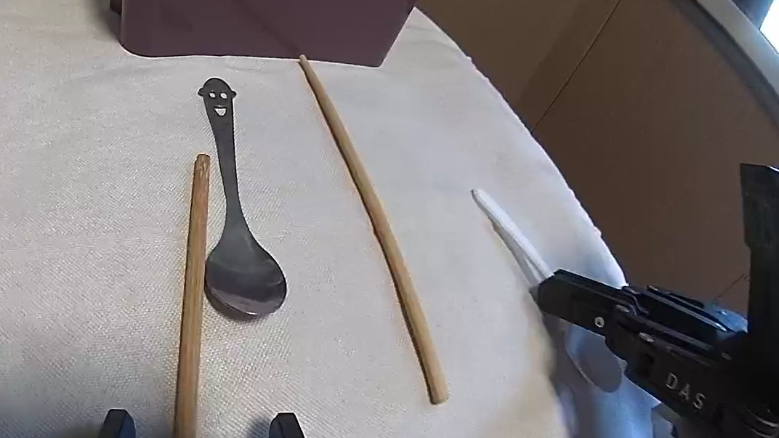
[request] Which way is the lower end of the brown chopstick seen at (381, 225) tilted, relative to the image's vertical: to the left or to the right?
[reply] to the right
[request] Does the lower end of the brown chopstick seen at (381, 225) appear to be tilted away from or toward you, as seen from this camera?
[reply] toward me
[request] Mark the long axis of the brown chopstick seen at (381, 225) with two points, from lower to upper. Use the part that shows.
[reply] (441, 403) and (299, 56)
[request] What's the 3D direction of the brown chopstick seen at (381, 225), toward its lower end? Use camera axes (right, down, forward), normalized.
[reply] [0.33, 0.79, -0.51]
